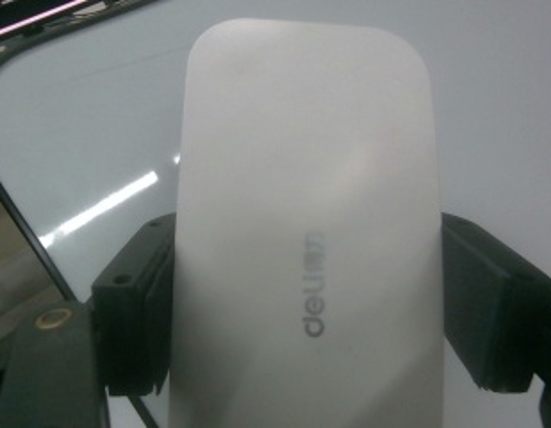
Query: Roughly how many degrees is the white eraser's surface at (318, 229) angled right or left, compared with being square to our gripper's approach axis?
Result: 4° right.
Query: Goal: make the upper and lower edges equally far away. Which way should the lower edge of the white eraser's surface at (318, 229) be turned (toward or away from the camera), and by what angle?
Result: Turn it 6° away from the camera.
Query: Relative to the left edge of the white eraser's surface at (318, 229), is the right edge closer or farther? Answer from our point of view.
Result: Farther.
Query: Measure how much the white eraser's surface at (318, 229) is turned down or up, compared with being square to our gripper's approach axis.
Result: 25° up.
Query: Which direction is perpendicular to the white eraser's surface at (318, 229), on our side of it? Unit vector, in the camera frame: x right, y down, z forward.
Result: [0.08, -0.14, -0.99]
